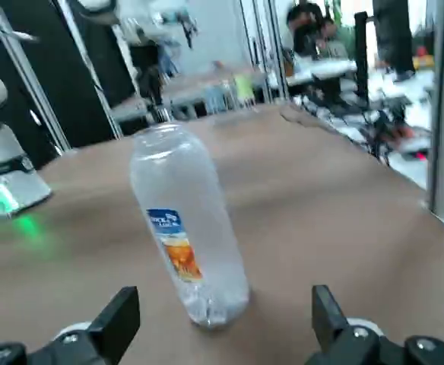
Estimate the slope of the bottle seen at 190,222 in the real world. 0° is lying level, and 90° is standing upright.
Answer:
88°.
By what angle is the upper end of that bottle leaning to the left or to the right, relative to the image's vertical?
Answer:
Left by 20°.
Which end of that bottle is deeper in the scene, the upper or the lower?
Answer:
Lower.
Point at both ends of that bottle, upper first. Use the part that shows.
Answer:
156,126 and 226,323
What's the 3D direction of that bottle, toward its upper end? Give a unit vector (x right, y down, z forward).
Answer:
[-0.26, -0.89, -0.37]
